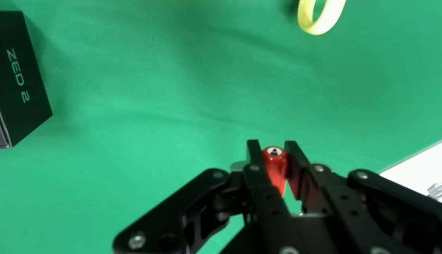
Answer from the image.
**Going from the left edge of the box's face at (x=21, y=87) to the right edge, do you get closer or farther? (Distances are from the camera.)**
Farther.

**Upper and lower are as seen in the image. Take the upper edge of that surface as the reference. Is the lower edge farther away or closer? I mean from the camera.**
Closer.

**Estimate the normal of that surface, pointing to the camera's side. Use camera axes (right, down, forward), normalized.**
(0.99, -0.07, 0.15)

